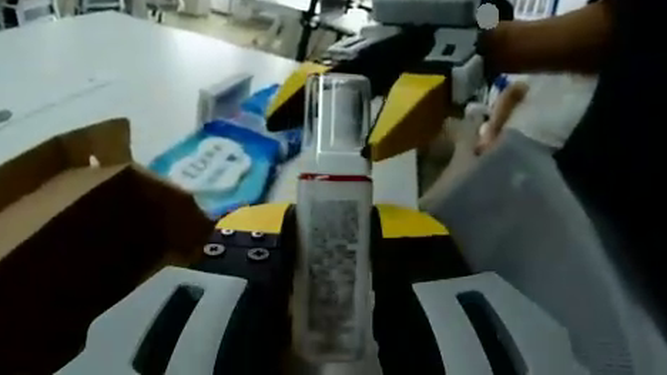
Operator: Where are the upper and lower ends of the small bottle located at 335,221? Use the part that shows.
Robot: 337,74 and 333,363
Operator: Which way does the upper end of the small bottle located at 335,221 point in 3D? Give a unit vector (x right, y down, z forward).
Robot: (0.01, -0.99, 0.11)
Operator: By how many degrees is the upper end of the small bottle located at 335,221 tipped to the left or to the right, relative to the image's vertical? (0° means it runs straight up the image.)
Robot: 1 degree right.
